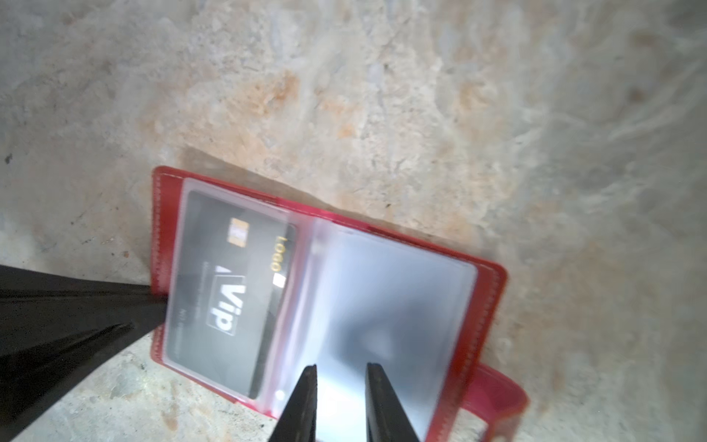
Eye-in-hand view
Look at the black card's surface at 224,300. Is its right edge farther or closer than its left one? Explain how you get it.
Normal (right, down, forward): (-0.15, 0.06, -0.99)
Result: Closer
